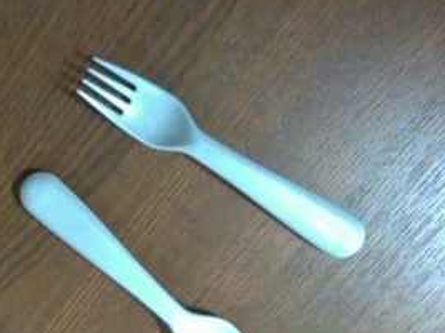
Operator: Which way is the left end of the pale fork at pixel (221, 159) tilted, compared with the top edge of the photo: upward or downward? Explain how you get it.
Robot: Ends: left (85, 73); right (359, 248)
Result: upward
